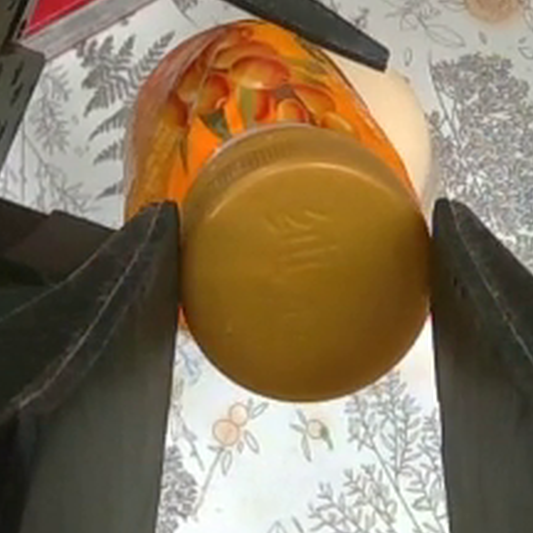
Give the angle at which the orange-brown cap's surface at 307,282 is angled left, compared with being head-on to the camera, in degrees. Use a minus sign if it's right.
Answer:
-5
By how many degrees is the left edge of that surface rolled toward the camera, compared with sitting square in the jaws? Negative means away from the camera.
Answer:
6
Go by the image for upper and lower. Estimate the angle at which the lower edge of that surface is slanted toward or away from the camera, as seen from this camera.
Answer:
20° away
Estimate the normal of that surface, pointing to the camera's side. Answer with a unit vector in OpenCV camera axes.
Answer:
x=0.05, y=0.32, z=-0.94
